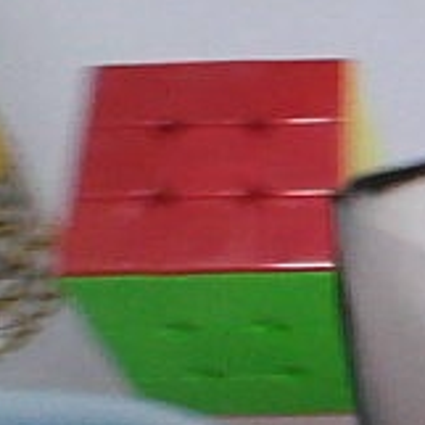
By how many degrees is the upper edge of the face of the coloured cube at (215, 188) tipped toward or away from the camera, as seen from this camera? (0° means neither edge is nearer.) 41 degrees away
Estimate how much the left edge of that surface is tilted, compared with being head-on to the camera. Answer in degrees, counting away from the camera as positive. 15
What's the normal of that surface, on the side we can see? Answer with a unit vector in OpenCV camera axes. [-0.20, -0.63, -0.75]
